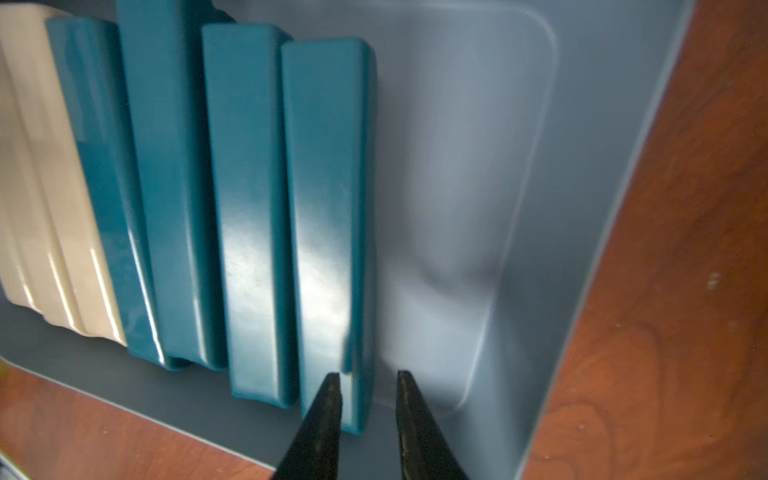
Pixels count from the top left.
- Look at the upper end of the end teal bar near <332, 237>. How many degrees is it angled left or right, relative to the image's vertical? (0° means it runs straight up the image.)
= 2 degrees left.
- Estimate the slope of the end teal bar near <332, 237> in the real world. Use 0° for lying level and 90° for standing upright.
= 0 degrees.
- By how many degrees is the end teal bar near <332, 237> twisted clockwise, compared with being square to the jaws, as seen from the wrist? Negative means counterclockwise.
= 0
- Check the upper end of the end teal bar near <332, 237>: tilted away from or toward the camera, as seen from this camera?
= Toward.
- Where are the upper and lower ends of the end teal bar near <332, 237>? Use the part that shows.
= <324, 36> and <341, 436>
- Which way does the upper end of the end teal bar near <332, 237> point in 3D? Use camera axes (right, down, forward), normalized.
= x=0.01, y=-0.96, z=-0.27
